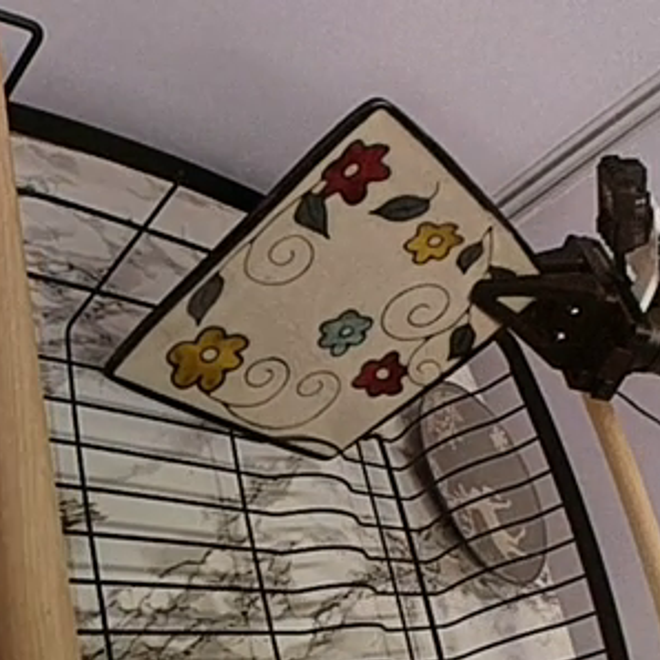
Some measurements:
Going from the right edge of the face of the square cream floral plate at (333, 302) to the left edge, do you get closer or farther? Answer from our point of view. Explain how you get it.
Normal (right, down, forward): (0.34, 0.72, -0.61)
Result: Closer.
